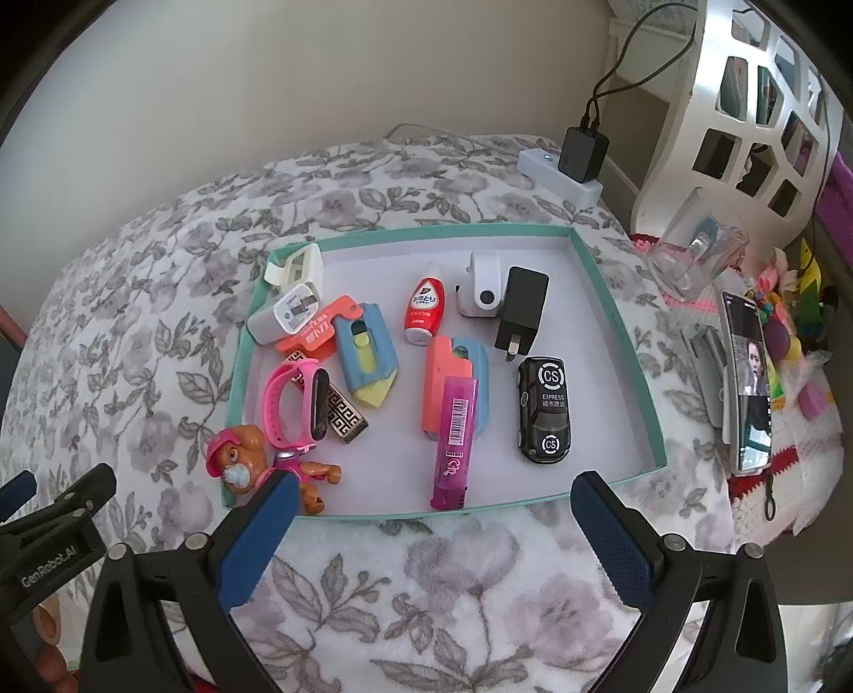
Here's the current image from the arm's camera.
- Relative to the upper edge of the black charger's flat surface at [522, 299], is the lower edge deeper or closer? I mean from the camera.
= Closer
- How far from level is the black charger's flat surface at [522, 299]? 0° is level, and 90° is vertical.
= 6 deg
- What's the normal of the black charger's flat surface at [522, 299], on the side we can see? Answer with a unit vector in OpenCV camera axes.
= x=-0.05, y=-0.43, z=-0.90
